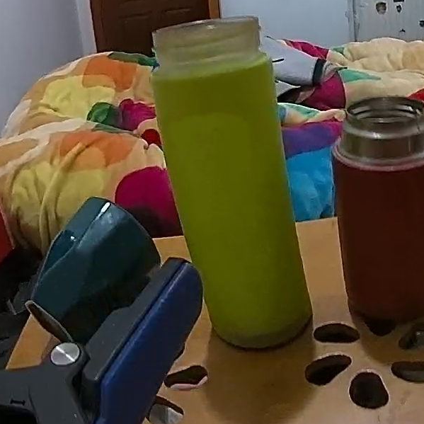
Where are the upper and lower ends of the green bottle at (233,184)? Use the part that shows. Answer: (208,19) and (272,346)
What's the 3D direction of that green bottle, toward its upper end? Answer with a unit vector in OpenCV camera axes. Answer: (-0.20, -0.87, -0.45)
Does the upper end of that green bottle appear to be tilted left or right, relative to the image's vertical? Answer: left
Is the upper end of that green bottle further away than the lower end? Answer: no
